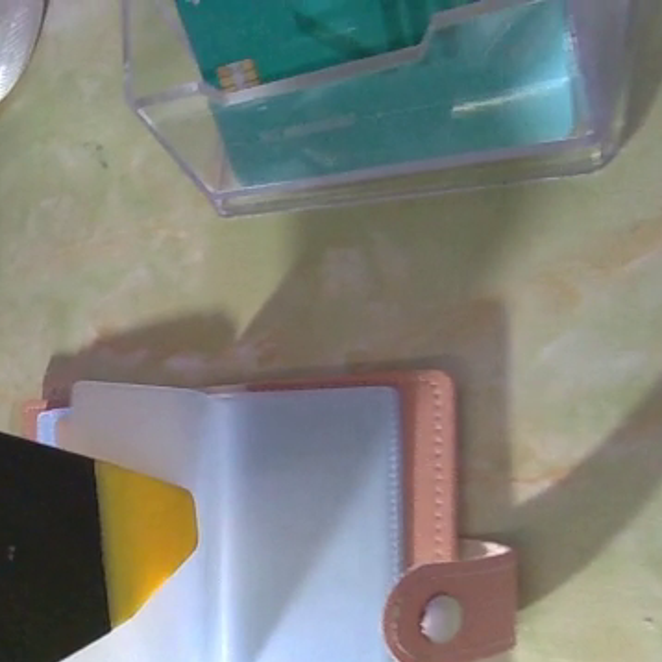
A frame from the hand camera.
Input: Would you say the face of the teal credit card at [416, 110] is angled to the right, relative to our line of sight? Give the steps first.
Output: Normal (right, down, forward): (-0.29, 0.75, -0.59)
Result: no
